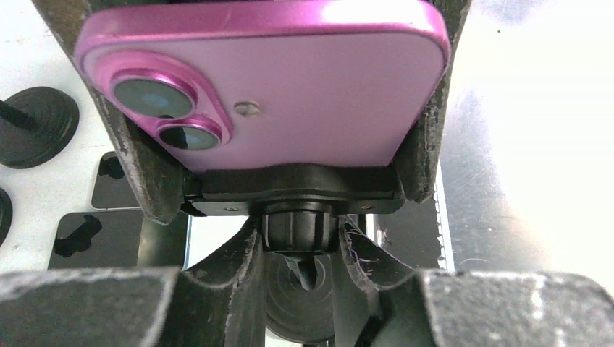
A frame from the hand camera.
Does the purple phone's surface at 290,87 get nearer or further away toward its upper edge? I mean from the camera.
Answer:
Nearer
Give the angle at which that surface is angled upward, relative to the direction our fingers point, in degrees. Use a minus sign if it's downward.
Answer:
-18
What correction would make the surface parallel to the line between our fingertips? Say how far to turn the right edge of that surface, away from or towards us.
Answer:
Turn it 2 deg towards us
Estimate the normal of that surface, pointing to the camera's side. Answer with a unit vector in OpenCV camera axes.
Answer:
(0.03, 0.93, -0.36)
